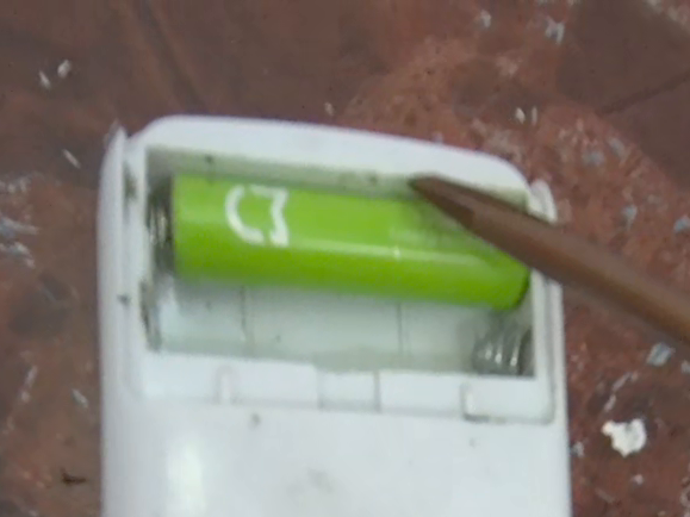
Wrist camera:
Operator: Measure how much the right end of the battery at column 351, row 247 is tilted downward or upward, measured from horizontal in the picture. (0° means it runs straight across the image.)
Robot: 9° down
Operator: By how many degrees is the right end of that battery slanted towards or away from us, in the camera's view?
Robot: 6° away
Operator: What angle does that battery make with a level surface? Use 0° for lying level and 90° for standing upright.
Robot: 2°
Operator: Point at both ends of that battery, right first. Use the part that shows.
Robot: column 529, row 275 and column 166, row 218
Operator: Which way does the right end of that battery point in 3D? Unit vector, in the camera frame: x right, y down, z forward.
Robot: (0.99, 0.12, 0.10)
